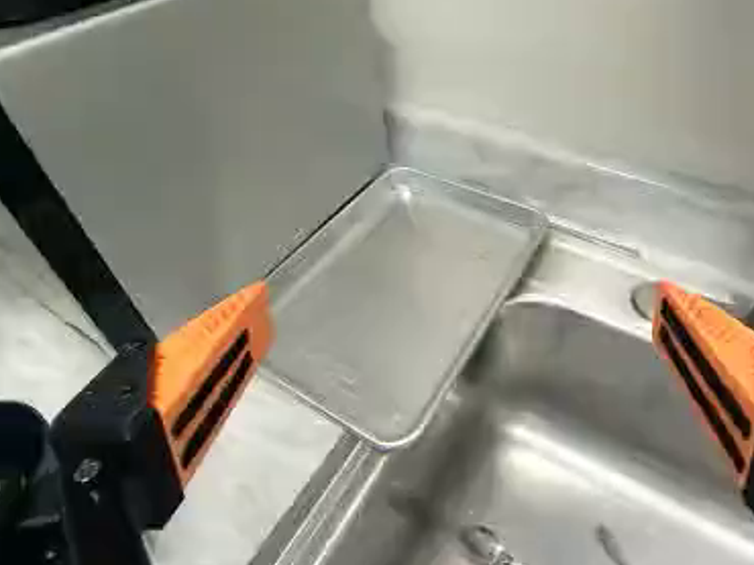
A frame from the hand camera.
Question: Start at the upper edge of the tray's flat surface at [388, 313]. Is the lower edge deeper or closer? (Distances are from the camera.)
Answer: Closer.

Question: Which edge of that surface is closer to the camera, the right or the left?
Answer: Right.

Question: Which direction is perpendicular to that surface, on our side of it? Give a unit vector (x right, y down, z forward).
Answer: (-0.14, -0.66, -0.74)

